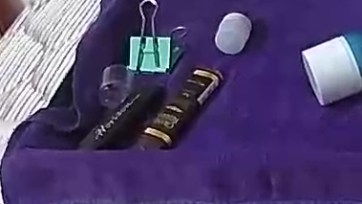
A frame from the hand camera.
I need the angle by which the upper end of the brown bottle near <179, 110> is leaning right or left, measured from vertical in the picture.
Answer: right by 40°
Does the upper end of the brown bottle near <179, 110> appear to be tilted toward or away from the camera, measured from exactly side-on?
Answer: away
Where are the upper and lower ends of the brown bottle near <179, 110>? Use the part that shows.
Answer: <215, 68> and <144, 153>
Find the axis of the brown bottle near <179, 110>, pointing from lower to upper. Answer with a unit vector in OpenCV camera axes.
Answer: x=0.60, y=-0.68, z=0.41
